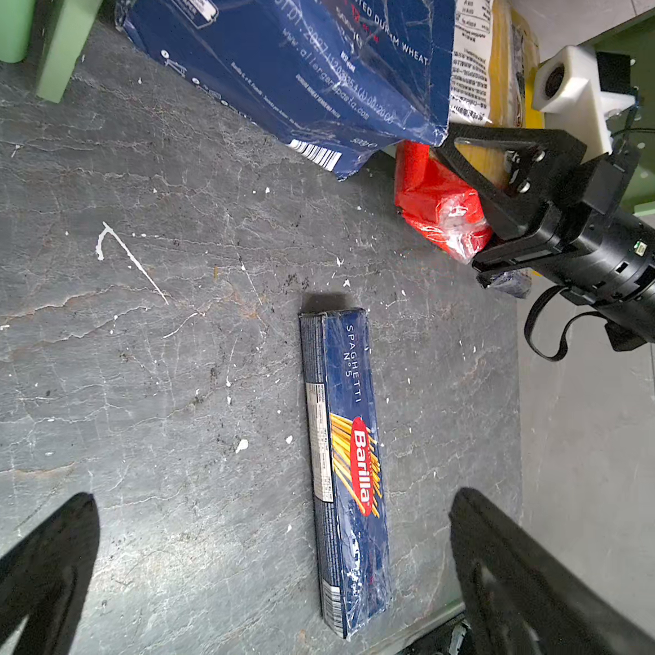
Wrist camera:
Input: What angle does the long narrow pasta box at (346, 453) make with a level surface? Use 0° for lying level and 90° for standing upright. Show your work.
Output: Ends: upper (334, 311); lower (362, 638)
Axis, lower to upper (right, down, forward): (-0.08, -1.00, 0.00)
Up: (0.73, -0.05, -0.68)
Result: 1°
